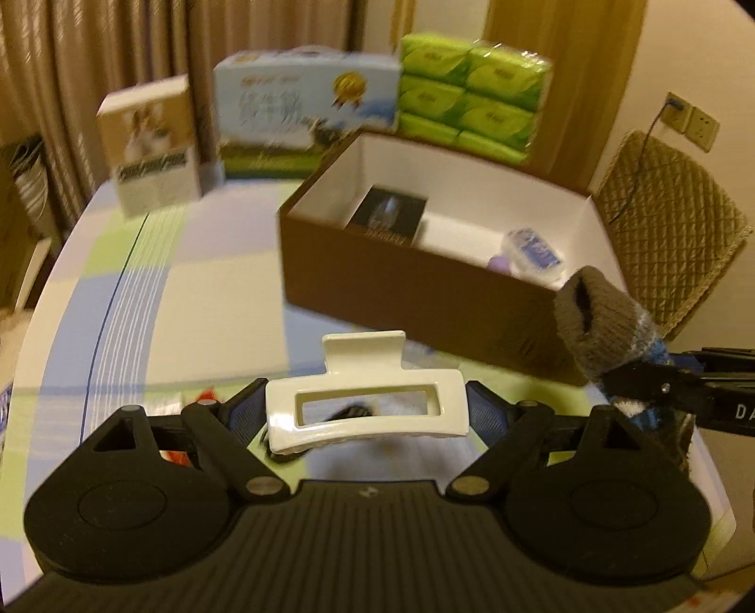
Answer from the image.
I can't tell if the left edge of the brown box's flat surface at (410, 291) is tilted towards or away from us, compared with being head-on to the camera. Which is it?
Away.

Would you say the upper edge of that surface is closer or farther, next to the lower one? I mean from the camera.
Closer.

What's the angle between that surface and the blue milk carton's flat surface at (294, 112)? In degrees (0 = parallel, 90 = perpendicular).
20°.

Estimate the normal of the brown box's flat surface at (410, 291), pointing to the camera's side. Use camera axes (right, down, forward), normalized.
[-0.27, 0.70, -0.66]

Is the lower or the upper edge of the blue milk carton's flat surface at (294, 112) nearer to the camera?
Upper.

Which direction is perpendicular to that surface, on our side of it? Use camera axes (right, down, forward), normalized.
[0.07, 0.74, -0.67]

